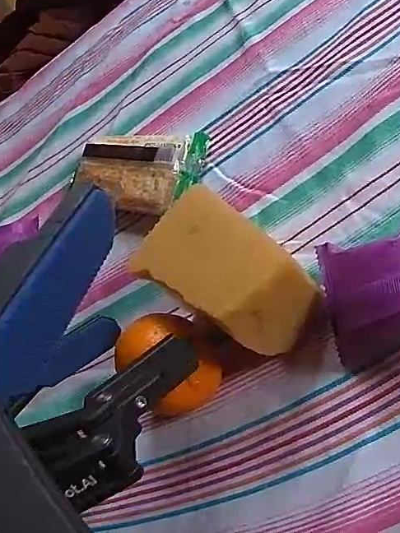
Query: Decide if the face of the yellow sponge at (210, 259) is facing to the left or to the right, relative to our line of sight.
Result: to the left
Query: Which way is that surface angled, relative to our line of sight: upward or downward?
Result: upward
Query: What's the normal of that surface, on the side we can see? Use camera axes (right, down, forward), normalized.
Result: (-0.51, -0.54, -0.67)
